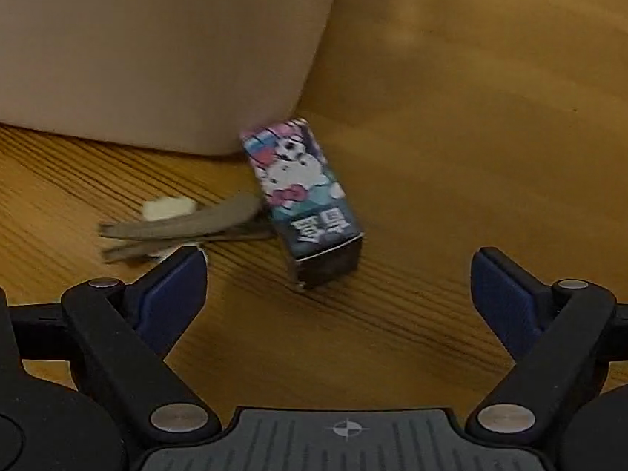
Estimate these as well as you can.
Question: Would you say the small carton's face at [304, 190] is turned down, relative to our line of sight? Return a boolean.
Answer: false

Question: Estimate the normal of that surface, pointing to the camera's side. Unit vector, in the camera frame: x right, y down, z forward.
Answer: x=-0.02, y=-0.47, z=-0.88

